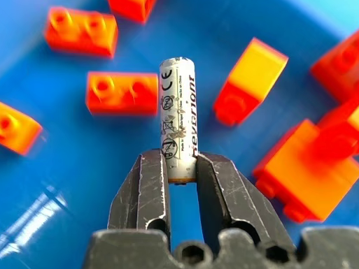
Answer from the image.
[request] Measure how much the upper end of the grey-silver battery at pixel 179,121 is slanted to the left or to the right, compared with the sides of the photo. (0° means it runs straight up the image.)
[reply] Left by 2 degrees.
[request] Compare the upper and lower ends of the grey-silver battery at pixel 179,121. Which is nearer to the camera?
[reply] Lower.
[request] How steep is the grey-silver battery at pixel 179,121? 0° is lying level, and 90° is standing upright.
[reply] 2 degrees.
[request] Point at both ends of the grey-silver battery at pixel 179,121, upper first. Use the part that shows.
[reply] 176,57 and 181,183
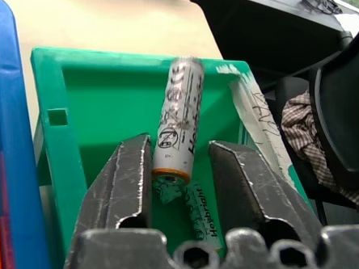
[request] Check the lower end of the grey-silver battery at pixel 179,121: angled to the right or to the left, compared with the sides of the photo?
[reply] Left.
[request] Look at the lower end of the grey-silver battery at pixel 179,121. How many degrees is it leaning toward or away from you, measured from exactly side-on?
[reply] Toward by 36 degrees.
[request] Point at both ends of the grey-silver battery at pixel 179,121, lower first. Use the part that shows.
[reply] 169,183 and 190,57
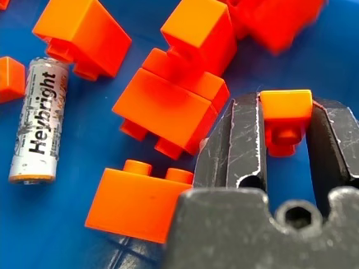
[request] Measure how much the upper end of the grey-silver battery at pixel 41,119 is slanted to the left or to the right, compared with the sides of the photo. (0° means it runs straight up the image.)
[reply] Right by 9 degrees.
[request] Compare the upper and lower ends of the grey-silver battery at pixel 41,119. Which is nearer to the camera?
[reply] Lower.
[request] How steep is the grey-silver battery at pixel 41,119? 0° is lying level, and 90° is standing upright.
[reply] 1 degree.
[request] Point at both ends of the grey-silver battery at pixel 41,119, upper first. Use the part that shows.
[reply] 51,58 and 31,183
